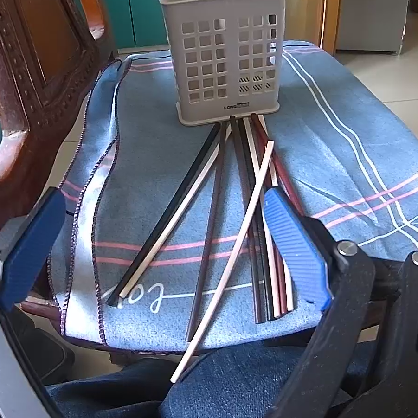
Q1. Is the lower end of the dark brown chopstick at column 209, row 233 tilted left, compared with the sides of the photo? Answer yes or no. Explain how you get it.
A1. Ends: lower column 188, row 341; upper column 225, row 122
Result: Yes.

